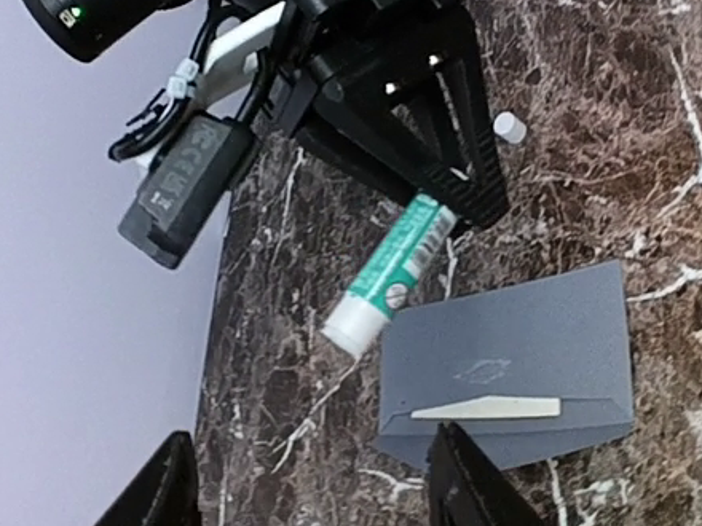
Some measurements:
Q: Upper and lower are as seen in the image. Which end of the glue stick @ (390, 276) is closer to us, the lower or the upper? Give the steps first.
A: Ends: upper (440, 204); lower (338, 346)
Axis, lower to upper (right, down, forward): (0.58, -0.79, 0.20)
Result: lower
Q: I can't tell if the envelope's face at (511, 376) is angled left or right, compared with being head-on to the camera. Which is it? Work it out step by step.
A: Normal (right, down, forward): (-0.71, -0.23, -0.67)
Result: left
